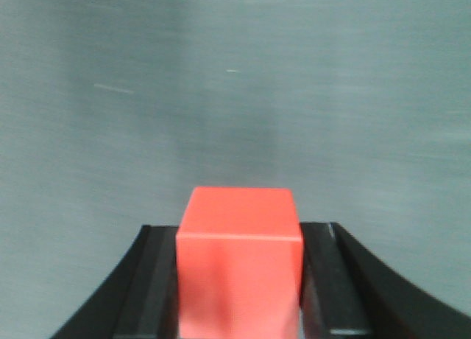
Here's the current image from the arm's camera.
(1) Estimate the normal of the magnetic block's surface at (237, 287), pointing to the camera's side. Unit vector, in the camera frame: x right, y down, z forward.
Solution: [-0.03, 0.30, -0.95]
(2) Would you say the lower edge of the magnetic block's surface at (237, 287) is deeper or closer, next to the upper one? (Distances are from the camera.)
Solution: deeper
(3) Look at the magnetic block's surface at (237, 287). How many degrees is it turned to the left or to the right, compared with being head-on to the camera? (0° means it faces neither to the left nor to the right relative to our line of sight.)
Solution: left by 2°
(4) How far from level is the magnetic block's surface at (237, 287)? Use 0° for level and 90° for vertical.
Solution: 5°
